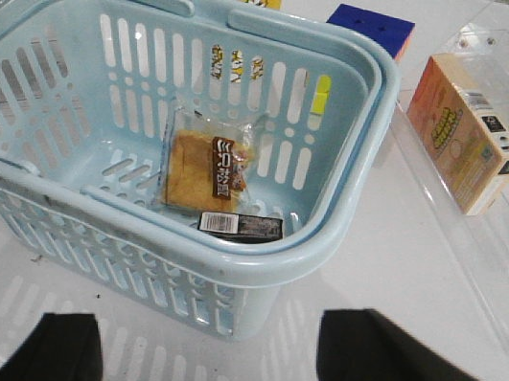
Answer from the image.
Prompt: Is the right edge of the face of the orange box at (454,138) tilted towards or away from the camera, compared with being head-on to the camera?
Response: towards the camera

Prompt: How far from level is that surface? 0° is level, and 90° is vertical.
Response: 89 degrees

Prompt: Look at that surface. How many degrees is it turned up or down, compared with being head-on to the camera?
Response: 5 degrees down

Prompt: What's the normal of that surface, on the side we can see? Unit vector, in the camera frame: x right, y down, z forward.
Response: (-0.98, 0.09, -0.20)

